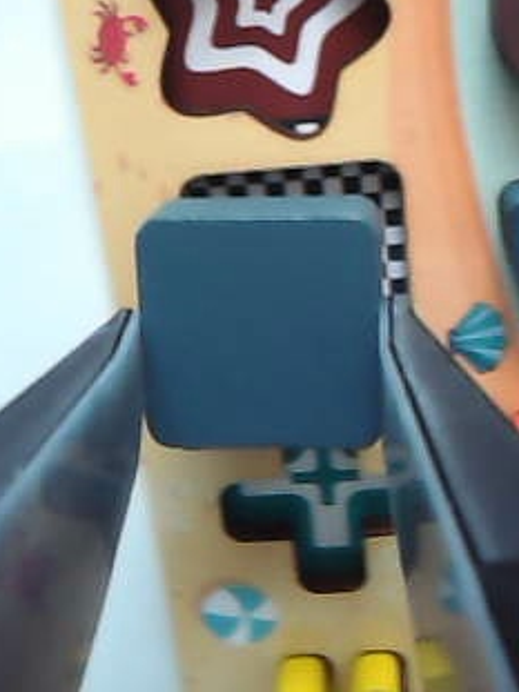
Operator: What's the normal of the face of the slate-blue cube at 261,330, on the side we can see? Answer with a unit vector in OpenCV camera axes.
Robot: (-0.12, 0.32, -0.94)
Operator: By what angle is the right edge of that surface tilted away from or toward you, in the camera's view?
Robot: Toward by 7°
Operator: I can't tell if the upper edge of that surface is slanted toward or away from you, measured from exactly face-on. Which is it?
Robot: Toward
